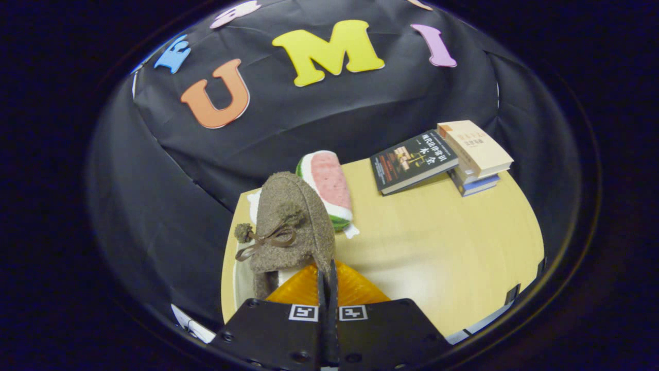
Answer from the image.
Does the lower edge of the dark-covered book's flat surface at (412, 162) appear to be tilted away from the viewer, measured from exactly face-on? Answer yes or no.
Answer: no
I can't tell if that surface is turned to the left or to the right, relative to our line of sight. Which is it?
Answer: left
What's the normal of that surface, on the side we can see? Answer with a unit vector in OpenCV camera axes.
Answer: x=-0.61, y=-0.49, z=-0.62
